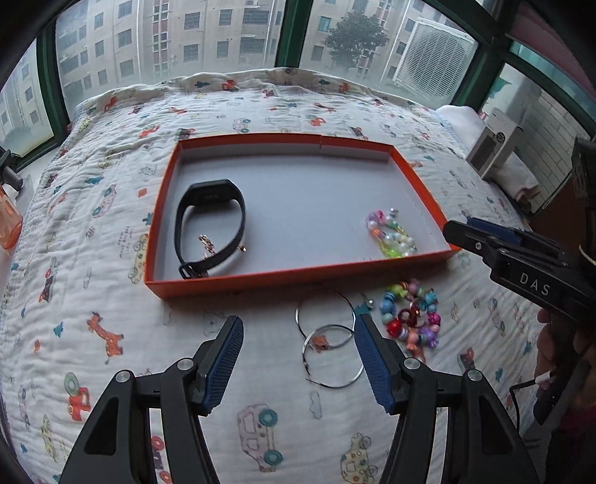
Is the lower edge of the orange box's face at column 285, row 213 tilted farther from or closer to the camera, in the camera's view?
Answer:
Closer.
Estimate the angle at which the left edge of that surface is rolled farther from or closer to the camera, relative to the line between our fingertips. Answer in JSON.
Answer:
{"direction": "closer", "degrees": 9}
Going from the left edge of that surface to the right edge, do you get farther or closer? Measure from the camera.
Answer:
Farther.
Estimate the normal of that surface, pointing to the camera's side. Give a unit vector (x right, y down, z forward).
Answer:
[0.16, -0.56, -0.81]
